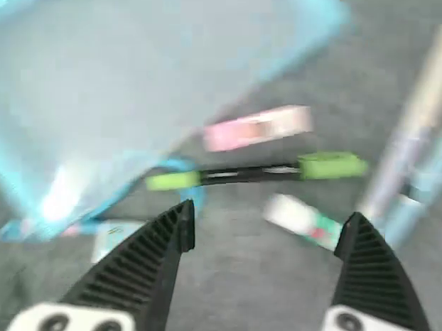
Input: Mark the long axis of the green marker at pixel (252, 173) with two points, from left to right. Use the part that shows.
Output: (146, 184) and (366, 163)
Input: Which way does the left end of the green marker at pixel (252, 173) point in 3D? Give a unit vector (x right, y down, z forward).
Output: [-0.99, 0.09, -0.11]
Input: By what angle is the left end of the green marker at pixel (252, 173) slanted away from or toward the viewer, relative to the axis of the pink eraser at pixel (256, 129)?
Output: toward by 1°
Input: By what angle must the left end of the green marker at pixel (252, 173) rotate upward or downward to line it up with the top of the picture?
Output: turn it up by 5°
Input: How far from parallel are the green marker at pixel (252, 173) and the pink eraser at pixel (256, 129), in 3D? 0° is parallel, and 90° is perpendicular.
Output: 9°
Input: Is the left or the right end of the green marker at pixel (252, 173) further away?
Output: right
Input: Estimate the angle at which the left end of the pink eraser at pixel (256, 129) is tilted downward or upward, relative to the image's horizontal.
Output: down by 14°
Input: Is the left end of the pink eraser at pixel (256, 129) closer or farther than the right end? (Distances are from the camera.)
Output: closer
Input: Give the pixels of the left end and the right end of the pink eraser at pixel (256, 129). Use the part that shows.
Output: (204, 142) and (311, 116)
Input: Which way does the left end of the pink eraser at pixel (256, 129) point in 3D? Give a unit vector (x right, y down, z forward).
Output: [-0.96, 0.25, -0.10]
